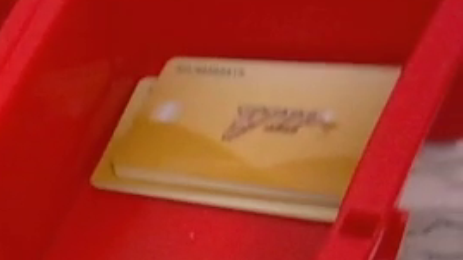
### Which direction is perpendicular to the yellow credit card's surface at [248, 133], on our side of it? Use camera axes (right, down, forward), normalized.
[-0.09, -0.63, -0.77]

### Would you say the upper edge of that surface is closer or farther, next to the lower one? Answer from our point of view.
farther

